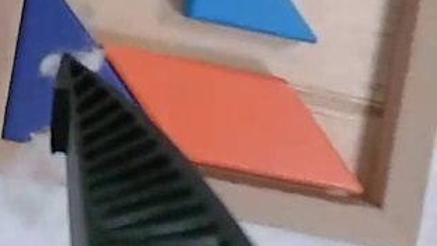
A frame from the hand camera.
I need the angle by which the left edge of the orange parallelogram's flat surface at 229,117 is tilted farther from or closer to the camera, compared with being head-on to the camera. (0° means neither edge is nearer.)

closer by 16 degrees

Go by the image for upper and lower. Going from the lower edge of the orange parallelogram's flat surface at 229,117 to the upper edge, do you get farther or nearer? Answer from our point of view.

nearer

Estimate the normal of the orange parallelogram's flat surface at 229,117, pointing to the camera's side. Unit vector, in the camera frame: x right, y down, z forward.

[0.25, 0.18, -0.95]

